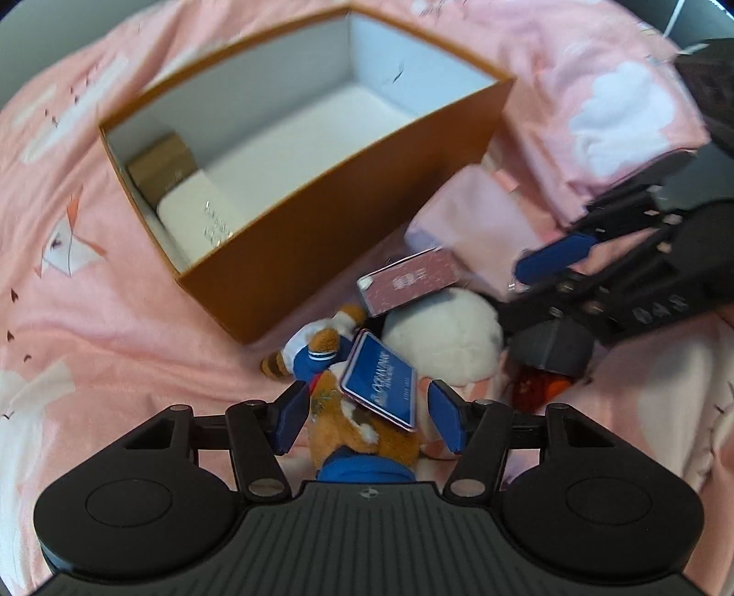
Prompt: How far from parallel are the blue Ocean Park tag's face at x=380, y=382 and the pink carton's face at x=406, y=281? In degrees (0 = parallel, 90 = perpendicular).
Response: 63 deg

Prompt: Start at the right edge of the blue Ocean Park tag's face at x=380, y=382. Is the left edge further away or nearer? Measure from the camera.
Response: Nearer

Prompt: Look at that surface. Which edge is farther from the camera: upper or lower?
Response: Upper

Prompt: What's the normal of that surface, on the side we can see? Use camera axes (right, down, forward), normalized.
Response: x=0.52, y=-0.76, z=-0.39

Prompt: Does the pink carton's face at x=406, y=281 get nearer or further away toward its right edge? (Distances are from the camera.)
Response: Further away

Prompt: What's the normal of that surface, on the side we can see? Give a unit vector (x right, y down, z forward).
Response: x=0.09, y=-0.02, z=-1.00

